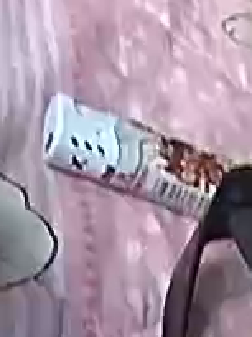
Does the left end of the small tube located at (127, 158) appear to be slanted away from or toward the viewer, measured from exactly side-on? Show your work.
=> Ends: left (38, 126); right (215, 192)
Axis, right to left (right, down, forward): (-0.92, -0.34, -0.20)
Result: toward the viewer
